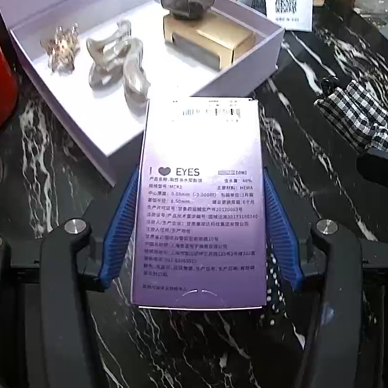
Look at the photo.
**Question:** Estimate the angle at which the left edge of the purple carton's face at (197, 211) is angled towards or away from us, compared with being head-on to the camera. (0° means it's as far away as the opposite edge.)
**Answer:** towards by 1°

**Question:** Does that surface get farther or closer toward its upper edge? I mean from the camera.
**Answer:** farther

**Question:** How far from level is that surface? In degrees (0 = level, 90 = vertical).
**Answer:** 11°

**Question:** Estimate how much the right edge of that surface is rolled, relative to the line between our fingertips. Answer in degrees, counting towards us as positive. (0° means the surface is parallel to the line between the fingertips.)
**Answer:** 0

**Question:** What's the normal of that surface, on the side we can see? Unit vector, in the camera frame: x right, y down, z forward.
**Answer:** x=0.00, y=-0.22, z=-0.98

